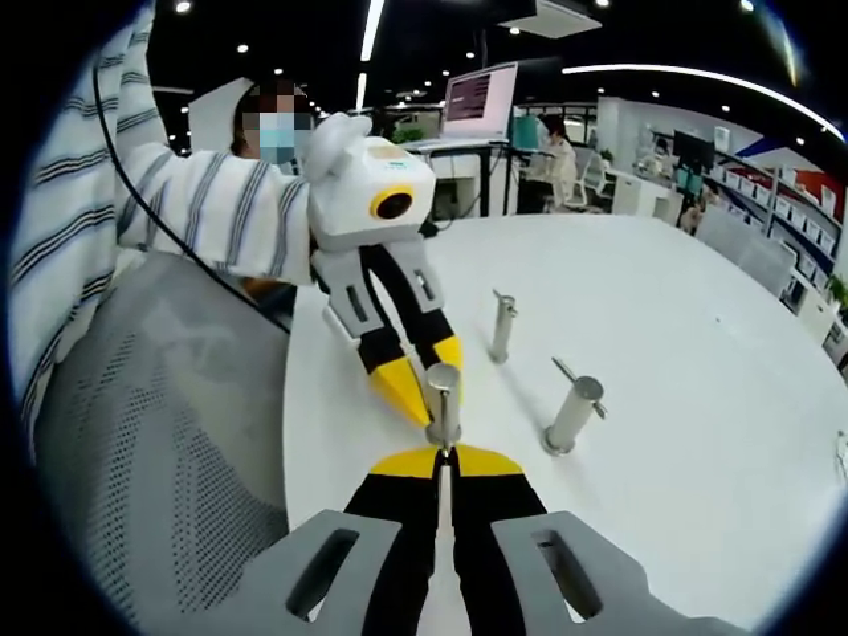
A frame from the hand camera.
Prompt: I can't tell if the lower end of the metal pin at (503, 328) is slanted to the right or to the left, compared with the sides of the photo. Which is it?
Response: left

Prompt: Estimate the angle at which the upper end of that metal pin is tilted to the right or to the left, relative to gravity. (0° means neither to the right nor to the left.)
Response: right by 1°

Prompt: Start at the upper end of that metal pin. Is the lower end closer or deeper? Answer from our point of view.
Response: deeper

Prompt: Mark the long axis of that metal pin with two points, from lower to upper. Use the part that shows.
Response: (496, 363) and (509, 292)

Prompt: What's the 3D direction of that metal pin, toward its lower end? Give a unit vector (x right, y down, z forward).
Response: [0.03, 0.80, 0.60]

